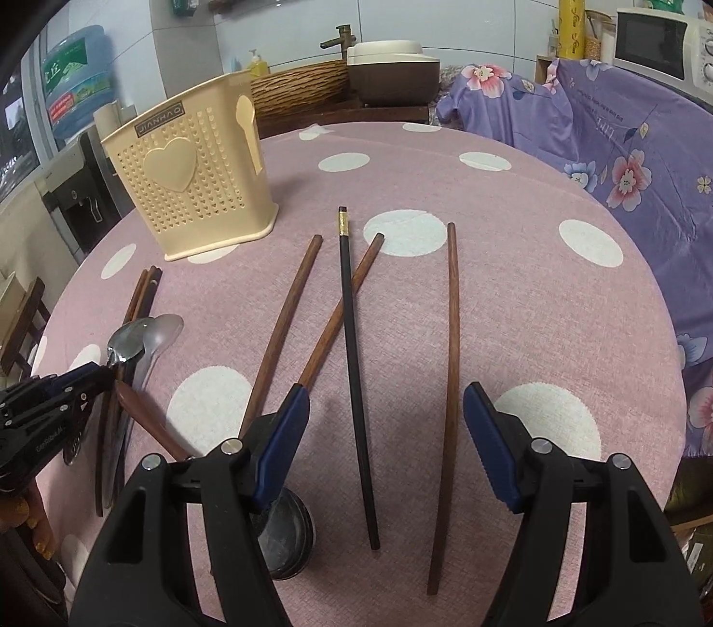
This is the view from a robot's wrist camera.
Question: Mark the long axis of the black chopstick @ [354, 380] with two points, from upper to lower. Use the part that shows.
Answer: [342, 206] and [376, 550]

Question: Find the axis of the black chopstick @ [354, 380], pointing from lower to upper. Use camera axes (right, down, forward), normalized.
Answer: [-0.08, -0.77, 0.63]

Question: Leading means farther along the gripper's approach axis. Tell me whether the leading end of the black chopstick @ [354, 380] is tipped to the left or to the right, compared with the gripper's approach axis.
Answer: To the left

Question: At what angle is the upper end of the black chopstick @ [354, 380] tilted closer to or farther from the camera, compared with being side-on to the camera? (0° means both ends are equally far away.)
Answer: Farther from the camera by 38°

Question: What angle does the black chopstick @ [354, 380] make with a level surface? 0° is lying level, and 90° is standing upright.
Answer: 1°

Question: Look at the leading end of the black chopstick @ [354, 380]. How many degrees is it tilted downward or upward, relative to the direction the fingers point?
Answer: Upward by 36°

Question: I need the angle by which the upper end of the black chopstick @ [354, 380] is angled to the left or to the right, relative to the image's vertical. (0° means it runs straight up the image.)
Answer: To the left by 6°

